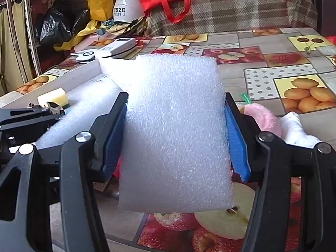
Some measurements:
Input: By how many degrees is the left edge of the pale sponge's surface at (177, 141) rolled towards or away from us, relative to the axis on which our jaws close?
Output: towards us by 2°
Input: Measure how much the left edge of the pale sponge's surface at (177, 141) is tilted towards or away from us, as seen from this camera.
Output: towards us by 3°
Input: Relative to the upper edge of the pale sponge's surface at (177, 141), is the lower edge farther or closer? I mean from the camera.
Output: closer
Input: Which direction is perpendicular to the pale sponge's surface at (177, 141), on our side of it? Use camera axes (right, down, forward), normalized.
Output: [0.01, -0.28, -0.96]
